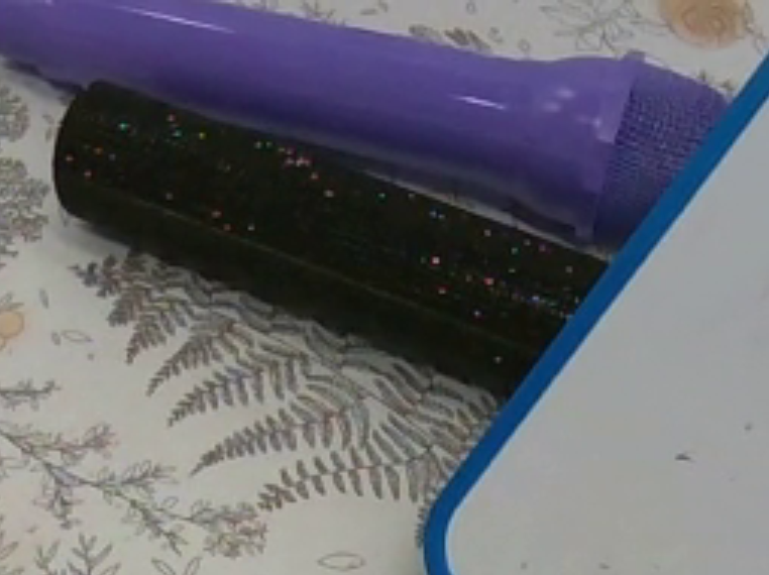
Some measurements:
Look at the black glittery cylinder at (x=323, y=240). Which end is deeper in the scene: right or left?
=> Left.
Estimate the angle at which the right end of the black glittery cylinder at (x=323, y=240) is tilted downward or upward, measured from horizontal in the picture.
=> Down by 20°.
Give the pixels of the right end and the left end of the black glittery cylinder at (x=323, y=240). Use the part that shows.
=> (x=576, y=334) and (x=57, y=143)
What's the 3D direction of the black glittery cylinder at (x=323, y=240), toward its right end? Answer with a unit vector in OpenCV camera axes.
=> x=0.91, y=0.33, z=-0.26
